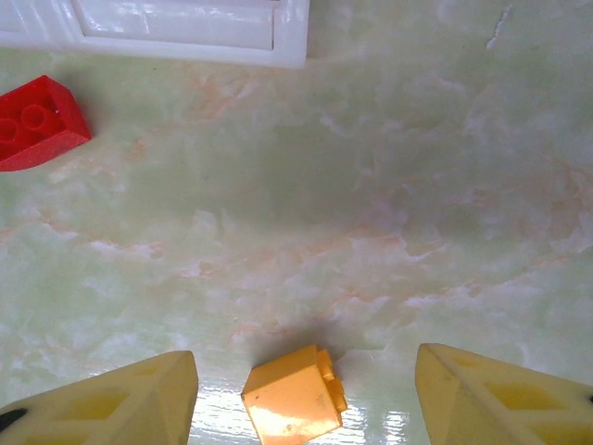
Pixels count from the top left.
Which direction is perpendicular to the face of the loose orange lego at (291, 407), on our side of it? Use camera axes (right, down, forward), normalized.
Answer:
x=-0.05, y=-0.01, z=-1.00
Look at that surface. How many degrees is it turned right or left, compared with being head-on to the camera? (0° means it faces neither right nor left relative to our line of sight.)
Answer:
left by 4°
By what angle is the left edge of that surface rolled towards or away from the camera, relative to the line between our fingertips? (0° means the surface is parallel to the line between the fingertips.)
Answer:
away from the camera by 2°
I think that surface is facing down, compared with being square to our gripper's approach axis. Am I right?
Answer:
no
